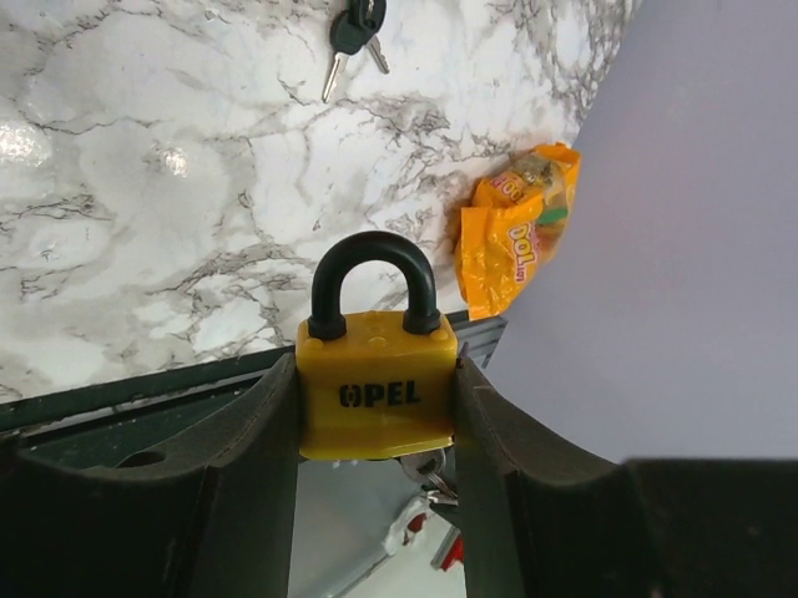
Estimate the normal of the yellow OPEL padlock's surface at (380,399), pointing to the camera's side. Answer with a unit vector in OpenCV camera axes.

[0.15, 0.37, -0.92]

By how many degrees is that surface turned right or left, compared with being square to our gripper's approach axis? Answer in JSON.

{"direction": "right", "degrees": 10}

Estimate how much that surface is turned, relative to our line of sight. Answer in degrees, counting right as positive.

8

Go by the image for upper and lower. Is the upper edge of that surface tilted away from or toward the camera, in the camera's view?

Toward

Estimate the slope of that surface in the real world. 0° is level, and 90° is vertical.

42 degrees

